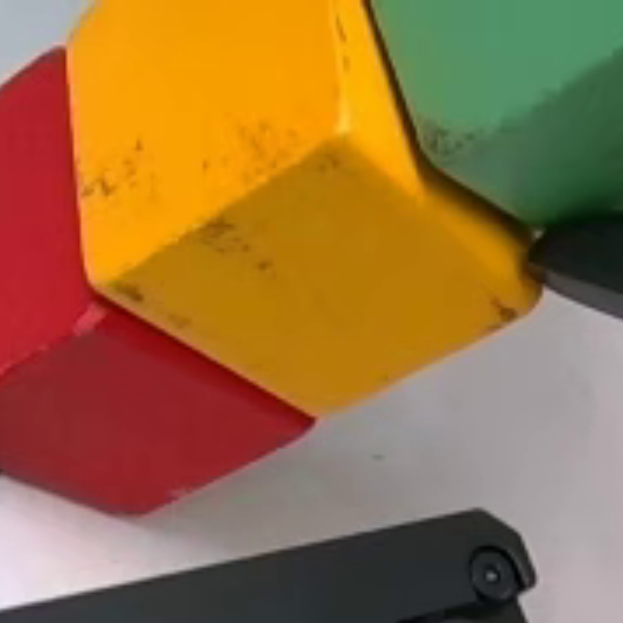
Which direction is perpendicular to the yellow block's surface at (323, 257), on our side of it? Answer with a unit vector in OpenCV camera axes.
(0.11, 0.81, -0.58)

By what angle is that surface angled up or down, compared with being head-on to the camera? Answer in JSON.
{"direction": "down", "degrees": 52}

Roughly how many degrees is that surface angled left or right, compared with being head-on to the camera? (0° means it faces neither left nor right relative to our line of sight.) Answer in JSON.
{"direction": "right", "degrees": 10}

